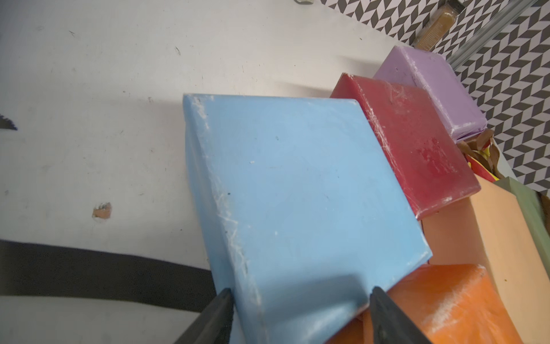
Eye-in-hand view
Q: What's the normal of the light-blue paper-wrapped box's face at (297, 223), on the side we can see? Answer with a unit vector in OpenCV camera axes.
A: [0.37, -0.44, -0.82]
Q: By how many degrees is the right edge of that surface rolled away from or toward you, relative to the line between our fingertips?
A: 25 degrees away.
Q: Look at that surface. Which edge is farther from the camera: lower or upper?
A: Upper.
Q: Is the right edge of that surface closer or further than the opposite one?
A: Further.
